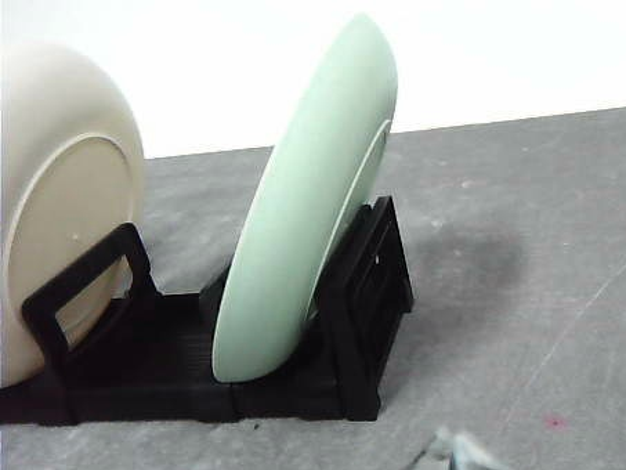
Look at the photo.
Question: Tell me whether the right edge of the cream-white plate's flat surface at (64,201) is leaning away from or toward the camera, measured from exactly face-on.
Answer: Away.

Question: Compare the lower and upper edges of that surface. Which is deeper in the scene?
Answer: Lower.

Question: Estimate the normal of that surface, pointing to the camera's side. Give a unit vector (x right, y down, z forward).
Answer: (0.94, 0.31, -0.17)

